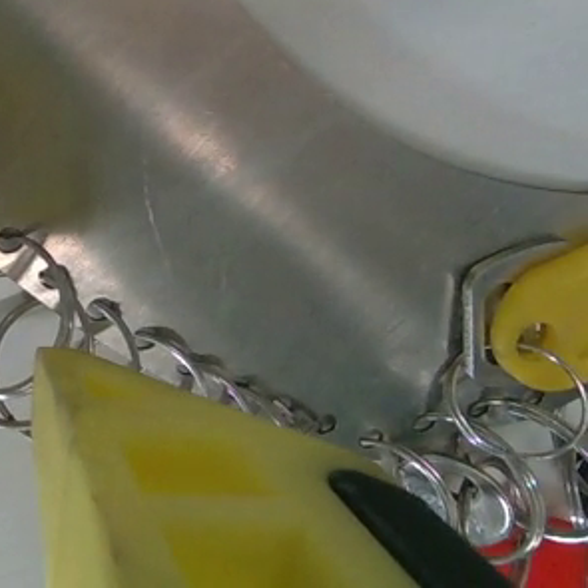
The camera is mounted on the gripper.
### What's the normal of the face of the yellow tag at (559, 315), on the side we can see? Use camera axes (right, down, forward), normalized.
[0.38, 0.46, -0.80]

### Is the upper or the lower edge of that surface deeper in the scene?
the lower edge

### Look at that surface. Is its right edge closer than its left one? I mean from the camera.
nope

